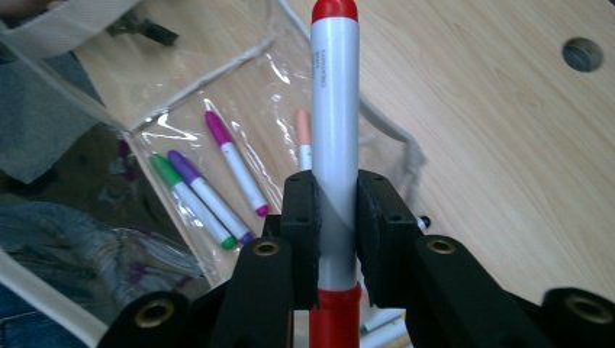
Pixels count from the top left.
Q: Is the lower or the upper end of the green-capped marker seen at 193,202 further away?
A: Upper.
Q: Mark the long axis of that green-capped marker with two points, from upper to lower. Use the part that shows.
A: 151,155 and 232,247
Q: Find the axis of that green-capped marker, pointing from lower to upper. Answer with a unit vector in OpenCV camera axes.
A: (-0.69, -0.69, 0.20)
